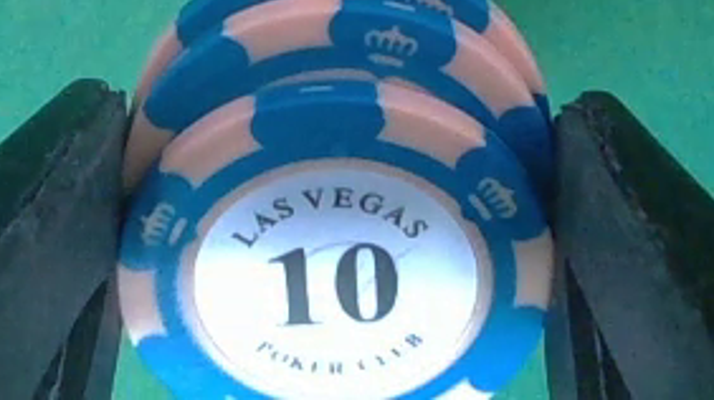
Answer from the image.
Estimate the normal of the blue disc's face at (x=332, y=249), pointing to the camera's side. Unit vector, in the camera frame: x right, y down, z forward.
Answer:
(0.03, 0.65, -0.76)
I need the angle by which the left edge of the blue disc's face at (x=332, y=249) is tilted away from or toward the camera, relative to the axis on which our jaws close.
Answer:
2 deg toward
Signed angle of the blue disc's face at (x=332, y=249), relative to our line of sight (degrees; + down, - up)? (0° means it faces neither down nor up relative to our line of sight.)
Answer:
43
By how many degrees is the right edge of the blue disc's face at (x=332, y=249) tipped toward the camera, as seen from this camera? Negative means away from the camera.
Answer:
0
